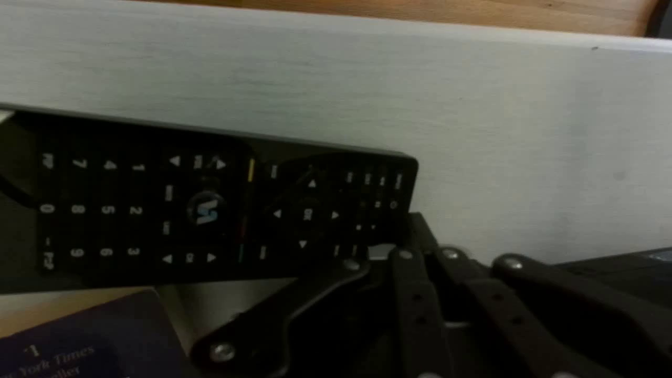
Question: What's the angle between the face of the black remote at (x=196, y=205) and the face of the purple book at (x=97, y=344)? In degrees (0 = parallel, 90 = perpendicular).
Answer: 7°.

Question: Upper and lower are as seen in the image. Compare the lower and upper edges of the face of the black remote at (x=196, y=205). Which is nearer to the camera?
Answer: Upper.

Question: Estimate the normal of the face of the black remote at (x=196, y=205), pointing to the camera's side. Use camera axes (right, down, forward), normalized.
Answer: [0.28, 0.21, -0.94]

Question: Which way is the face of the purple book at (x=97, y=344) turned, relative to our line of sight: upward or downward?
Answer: Down.

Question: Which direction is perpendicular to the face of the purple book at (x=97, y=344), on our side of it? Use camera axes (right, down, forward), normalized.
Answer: [0.17, 0.18, -0.97]

